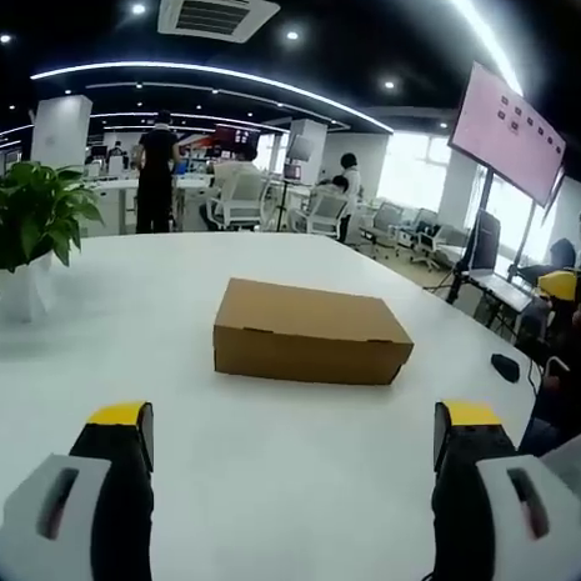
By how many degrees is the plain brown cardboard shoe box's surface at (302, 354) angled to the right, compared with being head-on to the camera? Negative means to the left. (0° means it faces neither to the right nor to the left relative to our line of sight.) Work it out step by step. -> Normal (right, down, forward): x=0.04, y=0.47, z=-0.88
Result: 6
